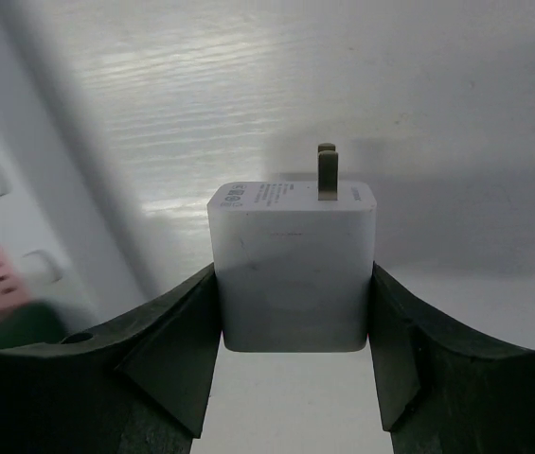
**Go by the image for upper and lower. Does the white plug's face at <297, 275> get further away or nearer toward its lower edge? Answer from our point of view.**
further away

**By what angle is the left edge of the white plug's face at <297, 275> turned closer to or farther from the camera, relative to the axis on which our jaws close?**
0 degrees

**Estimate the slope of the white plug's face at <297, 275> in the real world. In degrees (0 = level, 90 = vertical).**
7 degrees

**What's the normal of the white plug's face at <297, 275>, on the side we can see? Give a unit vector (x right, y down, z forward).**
x=-0.11, y=0.36, z=-0.93

